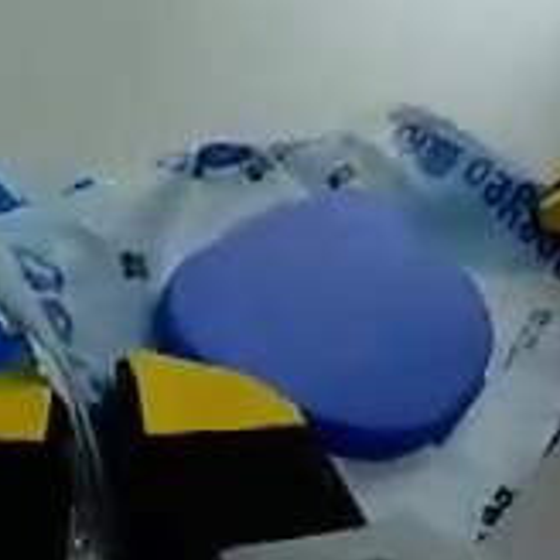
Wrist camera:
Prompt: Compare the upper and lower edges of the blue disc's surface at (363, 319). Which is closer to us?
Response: Lower

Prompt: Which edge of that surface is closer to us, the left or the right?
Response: Left

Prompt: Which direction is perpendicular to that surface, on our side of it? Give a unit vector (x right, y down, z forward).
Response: x=0.37, y=-0.58, z=-0.73

